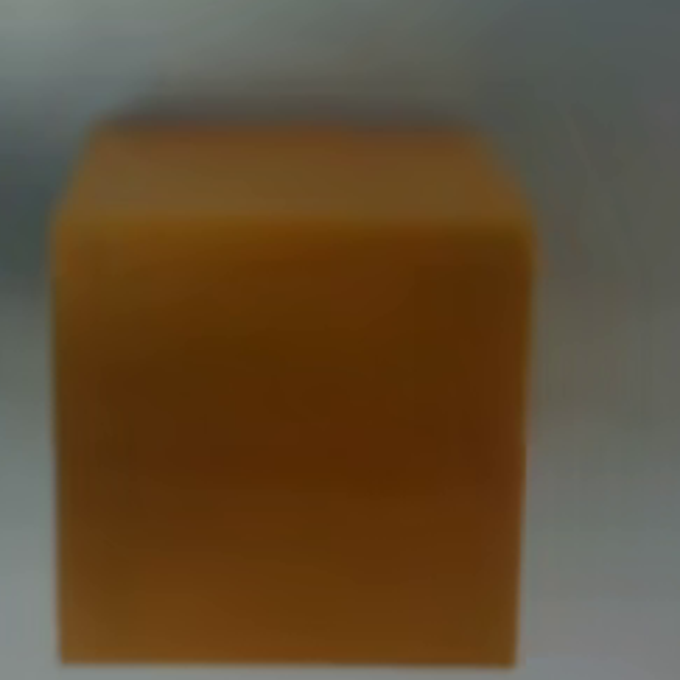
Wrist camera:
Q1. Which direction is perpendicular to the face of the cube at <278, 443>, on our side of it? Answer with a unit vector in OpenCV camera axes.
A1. [0.03, 0.22, -0.98]

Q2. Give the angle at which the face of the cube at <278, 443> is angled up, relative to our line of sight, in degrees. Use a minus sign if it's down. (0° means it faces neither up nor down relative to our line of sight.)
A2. -16

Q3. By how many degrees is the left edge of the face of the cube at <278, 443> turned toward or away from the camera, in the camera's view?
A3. 0°.

